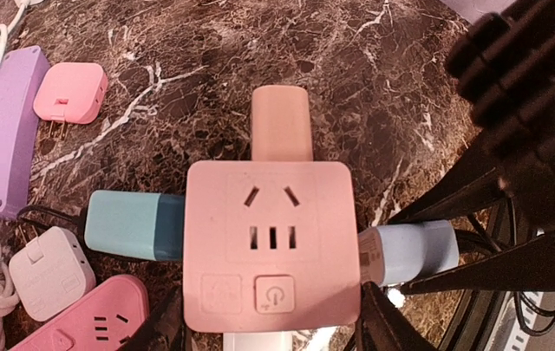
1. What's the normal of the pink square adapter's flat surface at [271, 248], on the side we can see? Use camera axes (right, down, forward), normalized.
(0.11, -0.34, -0.93)
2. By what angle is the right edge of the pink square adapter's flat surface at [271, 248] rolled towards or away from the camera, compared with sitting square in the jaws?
6 degrees away from the camera
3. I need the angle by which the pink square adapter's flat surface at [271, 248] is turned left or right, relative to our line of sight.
5 degrees right
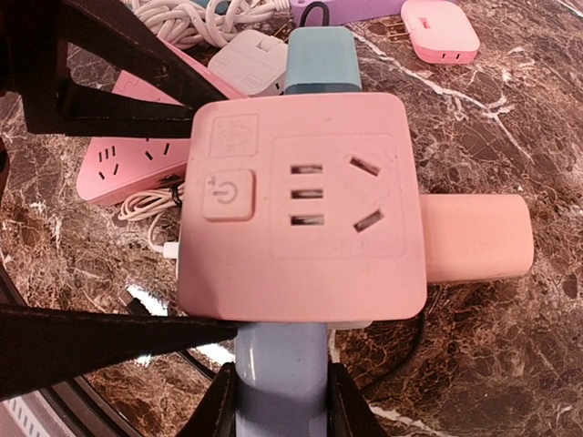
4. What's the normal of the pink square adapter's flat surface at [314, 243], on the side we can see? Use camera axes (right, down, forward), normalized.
(-0.10, -0.25, -0.96)
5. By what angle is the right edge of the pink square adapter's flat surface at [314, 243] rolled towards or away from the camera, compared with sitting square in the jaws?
7 degrees towards the camera
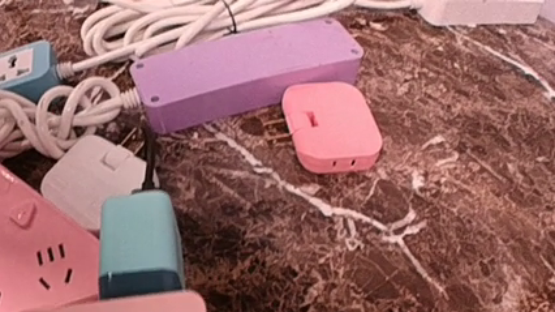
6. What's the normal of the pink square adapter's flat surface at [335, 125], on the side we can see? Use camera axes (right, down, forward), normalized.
(0.04, -0.60, -0.80)
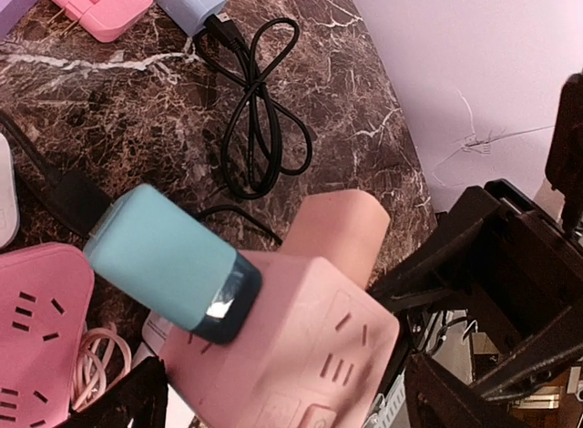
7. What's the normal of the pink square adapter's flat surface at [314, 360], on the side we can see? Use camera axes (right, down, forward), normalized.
(0.65, -0.10, -0.75)
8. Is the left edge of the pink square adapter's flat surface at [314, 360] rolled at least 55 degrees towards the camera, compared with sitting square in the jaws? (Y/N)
N
